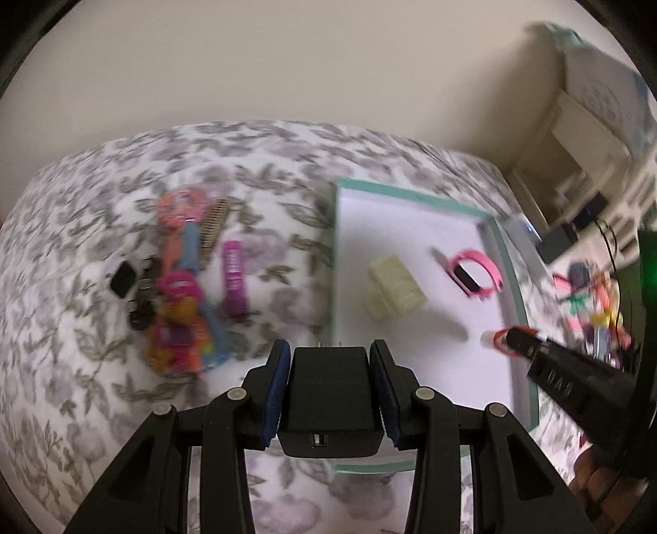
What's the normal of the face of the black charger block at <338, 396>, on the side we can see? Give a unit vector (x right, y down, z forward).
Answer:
[-0.01, -0.91, -0.41]
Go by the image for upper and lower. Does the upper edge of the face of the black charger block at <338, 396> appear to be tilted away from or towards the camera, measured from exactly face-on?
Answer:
away
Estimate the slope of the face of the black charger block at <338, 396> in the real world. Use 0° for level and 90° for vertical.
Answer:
36 degrees
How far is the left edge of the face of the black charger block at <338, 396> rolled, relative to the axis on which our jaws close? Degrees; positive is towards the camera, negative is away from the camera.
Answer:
-1
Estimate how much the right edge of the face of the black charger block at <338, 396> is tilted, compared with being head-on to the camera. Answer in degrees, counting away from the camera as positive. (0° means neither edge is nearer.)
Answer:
2
